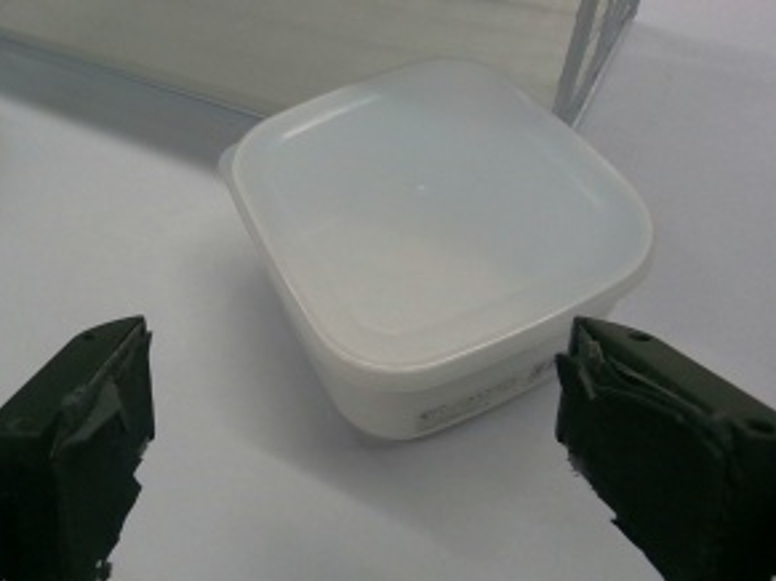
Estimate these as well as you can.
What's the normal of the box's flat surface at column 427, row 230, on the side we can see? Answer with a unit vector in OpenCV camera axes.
[0.00, -0.58, -0.81]
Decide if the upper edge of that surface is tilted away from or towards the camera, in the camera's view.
Away.
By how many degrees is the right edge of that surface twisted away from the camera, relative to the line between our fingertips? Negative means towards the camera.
-7
